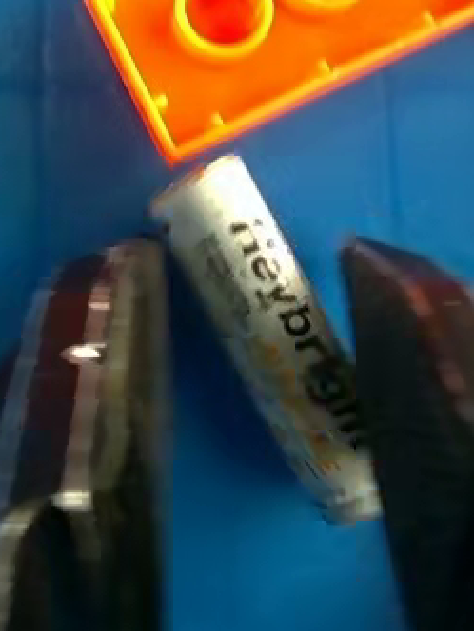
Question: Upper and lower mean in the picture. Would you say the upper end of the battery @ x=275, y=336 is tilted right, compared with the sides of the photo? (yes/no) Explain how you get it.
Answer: Ends: upper x=197, y=169; lower x=363, y=521
Result: no

